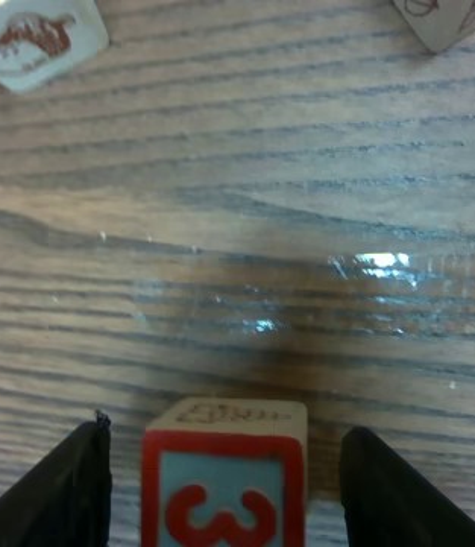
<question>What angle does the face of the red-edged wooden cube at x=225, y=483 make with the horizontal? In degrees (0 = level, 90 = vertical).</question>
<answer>1 degree</answer>
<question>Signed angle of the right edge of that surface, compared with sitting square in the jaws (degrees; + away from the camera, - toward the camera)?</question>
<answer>-8</answer>
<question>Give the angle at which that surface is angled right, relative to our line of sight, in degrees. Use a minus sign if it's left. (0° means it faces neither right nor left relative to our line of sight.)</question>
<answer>-10</answer>
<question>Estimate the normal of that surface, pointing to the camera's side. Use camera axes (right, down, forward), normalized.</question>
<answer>x=-0.14, y=-0.08, z=-0.99</answer>
